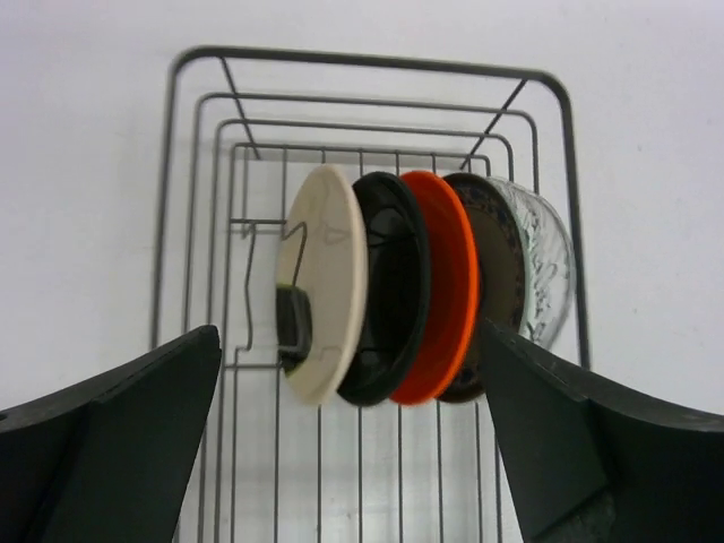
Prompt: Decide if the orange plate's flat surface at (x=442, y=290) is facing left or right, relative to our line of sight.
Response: left

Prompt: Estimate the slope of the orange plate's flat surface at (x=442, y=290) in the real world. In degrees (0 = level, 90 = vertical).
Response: 70°

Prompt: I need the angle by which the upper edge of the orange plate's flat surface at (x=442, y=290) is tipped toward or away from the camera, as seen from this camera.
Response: 3° away from the camera

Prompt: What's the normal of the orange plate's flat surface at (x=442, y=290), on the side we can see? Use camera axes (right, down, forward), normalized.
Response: (-0.90, -0.06, -0.44)

